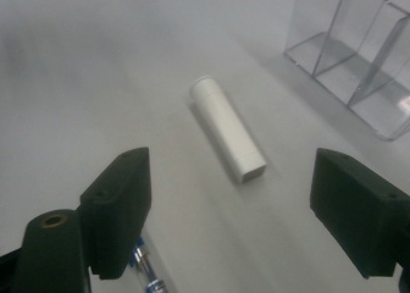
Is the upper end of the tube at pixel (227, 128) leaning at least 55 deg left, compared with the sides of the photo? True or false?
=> false
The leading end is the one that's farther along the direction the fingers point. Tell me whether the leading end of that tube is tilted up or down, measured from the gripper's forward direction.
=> up
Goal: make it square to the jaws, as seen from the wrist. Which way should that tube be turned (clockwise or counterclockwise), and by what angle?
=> turn it clockwise by 35 deg
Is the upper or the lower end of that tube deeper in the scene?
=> upper
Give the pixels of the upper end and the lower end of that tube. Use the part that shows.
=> (197, 80) and (256, 177)
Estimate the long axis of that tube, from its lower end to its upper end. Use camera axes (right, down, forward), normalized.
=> (-0.42, -0.79, 0.45)
